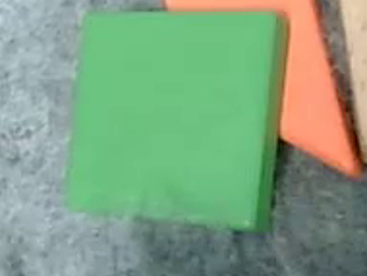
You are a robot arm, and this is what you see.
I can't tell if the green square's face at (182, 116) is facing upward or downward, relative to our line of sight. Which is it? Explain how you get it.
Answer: Normal (right, down, forward): x=-0.18, y=-0.26, z=-0.95
Result: upward
